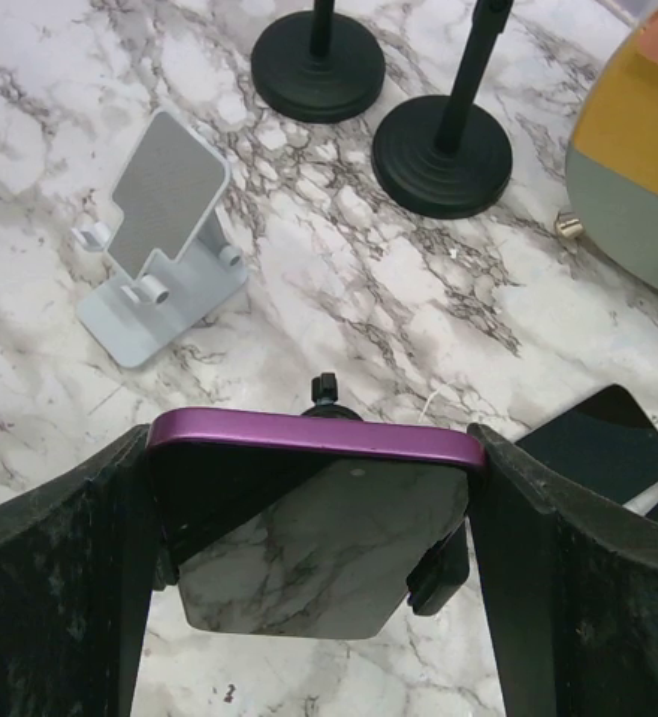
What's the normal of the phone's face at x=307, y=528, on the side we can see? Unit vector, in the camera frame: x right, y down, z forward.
x=0.02, y=0.71, z=-0.71

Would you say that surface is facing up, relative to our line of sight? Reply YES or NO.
NO

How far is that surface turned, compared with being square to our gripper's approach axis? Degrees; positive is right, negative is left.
1

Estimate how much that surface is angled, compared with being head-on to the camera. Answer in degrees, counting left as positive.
0

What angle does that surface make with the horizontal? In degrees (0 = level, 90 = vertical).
66 deg.

